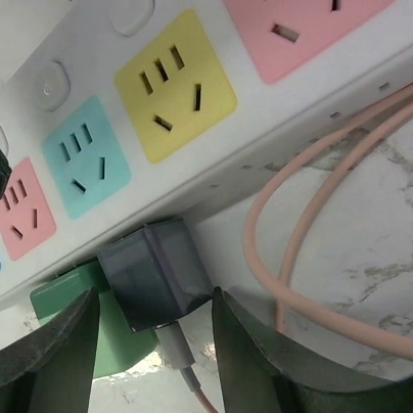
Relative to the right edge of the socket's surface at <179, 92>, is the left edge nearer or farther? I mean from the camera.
farther
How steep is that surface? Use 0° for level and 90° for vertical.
1°
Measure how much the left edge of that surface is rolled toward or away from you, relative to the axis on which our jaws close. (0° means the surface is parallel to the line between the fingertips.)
33° away from me
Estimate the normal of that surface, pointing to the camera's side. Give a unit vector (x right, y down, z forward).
x=-0.45, y=0.06, z=-0.89
